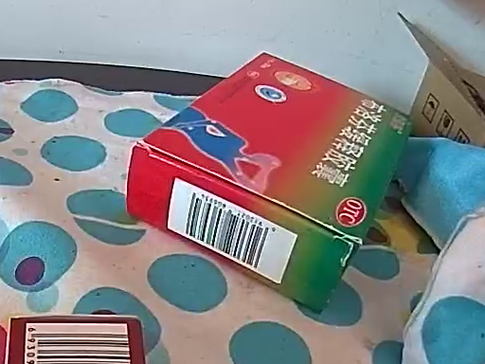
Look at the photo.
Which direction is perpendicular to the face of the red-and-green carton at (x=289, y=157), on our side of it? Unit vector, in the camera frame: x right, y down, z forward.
(0.26, -0.79, -0.56)
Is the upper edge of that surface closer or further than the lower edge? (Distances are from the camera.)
Further.
